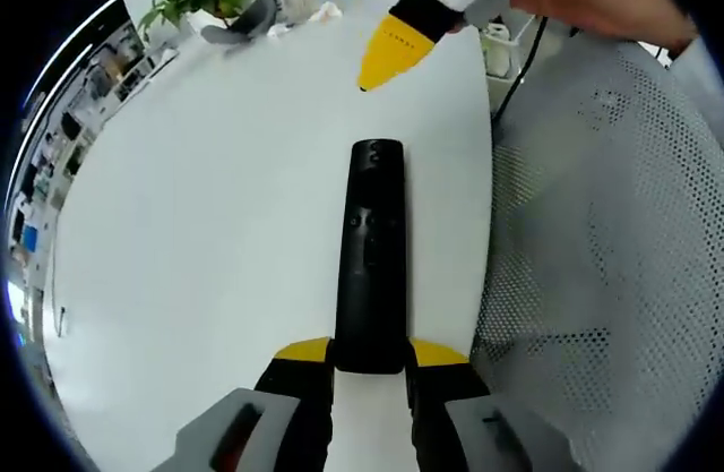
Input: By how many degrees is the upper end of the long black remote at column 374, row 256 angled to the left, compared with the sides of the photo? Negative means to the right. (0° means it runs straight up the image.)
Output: 0
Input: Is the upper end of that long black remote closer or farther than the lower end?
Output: farther
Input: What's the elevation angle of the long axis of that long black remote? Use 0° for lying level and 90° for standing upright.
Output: 5°
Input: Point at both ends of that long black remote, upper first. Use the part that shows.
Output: column 375, row 139 and column 373, row 373
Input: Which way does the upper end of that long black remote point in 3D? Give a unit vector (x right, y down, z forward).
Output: (0.02, -0.96, 0.29)
